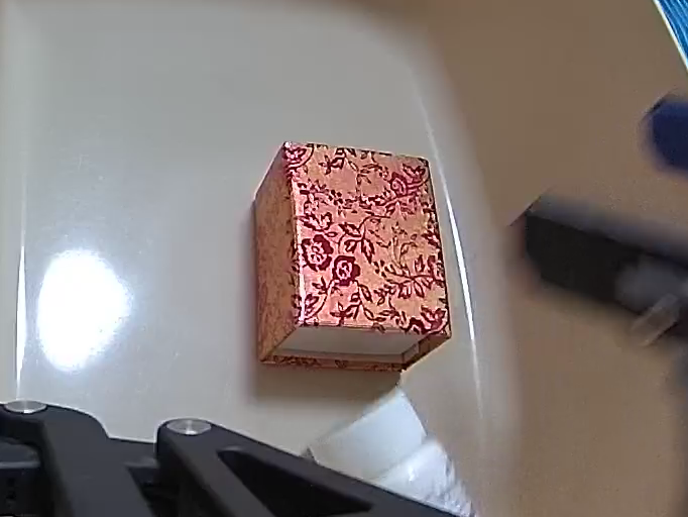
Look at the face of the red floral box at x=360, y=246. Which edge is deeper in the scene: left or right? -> the right edge
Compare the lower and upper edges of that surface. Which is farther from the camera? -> the upper edge
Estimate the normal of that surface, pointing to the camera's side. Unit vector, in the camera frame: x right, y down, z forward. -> x=0.39, y=-0.40, z=-0.83
